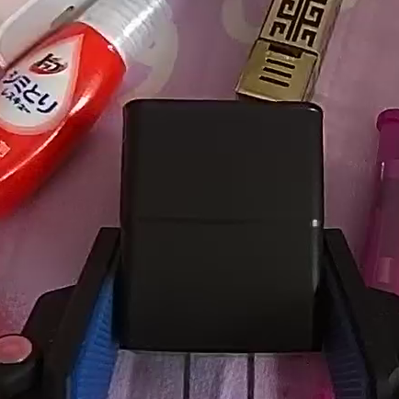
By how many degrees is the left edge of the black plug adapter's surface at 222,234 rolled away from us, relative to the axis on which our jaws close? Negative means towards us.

3

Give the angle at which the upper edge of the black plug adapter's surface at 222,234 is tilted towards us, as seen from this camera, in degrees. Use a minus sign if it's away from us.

-5

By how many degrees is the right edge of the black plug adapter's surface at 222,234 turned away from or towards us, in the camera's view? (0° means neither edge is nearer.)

towards by 2°

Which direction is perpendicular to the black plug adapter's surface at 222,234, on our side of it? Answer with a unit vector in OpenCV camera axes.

[-0.07, -0.15, -0.99]

